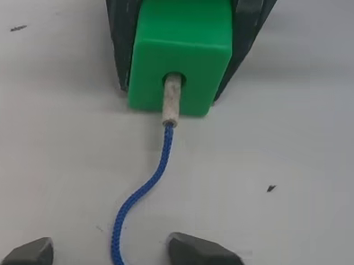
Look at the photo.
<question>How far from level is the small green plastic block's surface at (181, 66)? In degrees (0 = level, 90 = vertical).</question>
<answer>90°.</answer>
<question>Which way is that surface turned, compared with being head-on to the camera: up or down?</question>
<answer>Down.</answer>
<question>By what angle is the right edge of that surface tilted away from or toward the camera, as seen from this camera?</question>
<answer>1° toward.</answer>
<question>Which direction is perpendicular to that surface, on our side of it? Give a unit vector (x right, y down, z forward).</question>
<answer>(-0.03, 0.76, -0.65)</answer>
